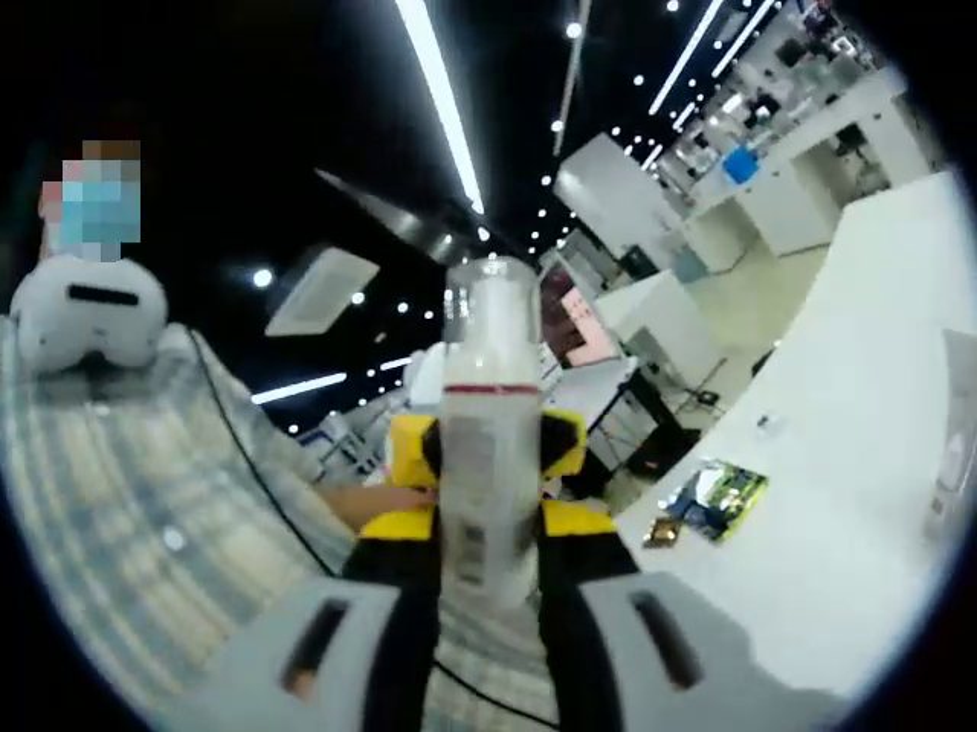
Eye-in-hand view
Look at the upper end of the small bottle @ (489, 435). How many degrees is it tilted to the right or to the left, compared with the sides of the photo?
0°
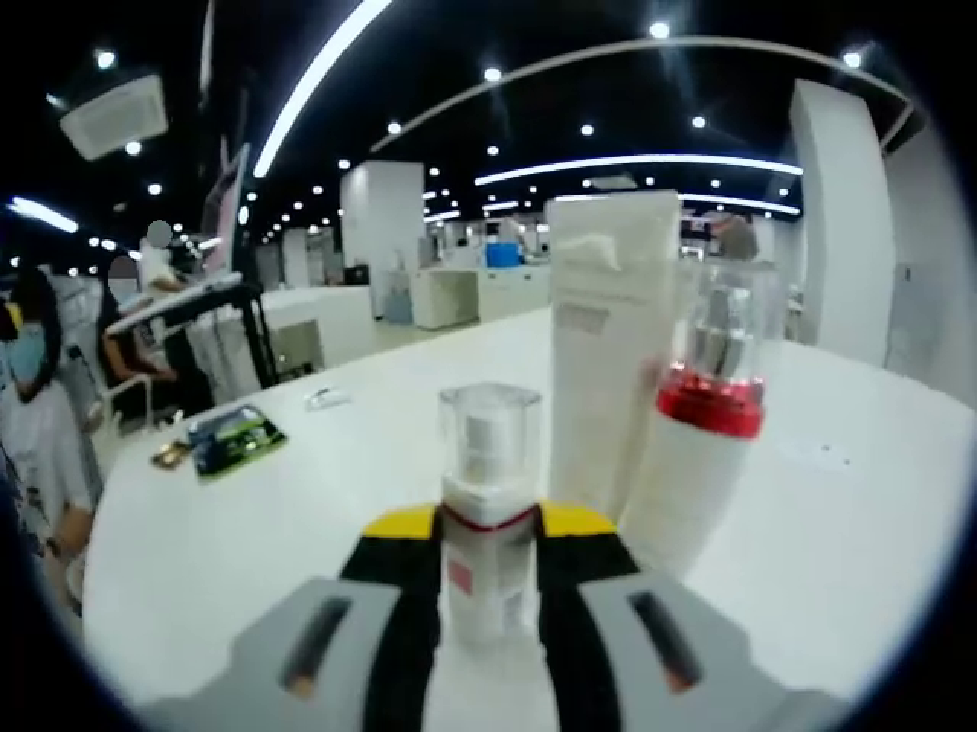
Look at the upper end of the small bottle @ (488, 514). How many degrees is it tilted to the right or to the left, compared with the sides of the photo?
2° to the right
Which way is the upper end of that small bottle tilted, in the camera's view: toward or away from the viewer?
toward the viewer
